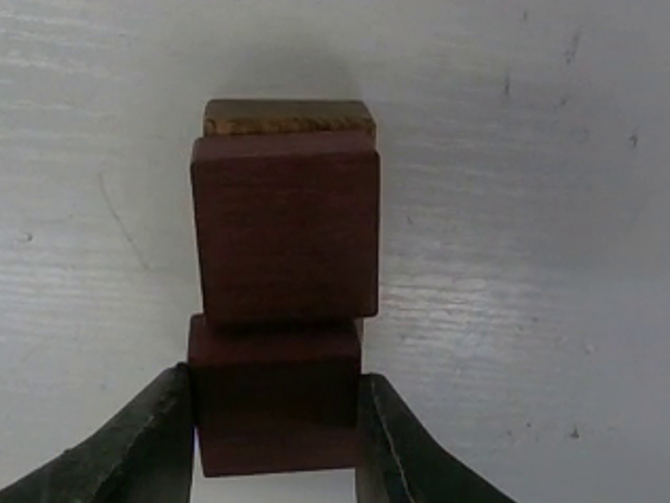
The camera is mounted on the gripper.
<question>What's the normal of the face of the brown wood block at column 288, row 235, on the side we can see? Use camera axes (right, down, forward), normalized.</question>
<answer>[0.09, 0.40, -0.91]</answer>
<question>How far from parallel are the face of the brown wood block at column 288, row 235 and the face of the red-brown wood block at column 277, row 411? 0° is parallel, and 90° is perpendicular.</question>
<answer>3°</answer>
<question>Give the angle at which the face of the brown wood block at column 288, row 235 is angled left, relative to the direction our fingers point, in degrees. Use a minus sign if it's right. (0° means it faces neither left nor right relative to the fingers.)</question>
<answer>-4</answer>
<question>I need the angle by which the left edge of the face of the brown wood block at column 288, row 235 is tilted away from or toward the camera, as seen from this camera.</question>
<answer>Toward by 2°</answer>
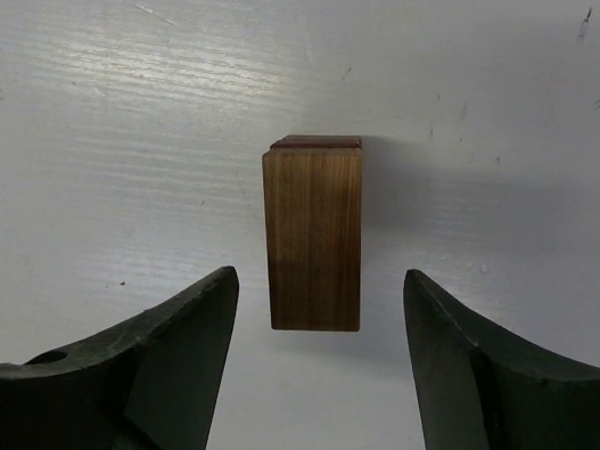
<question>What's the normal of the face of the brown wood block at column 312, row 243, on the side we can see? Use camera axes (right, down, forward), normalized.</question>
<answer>[-0.13, 0.28, -0.95]</answer>
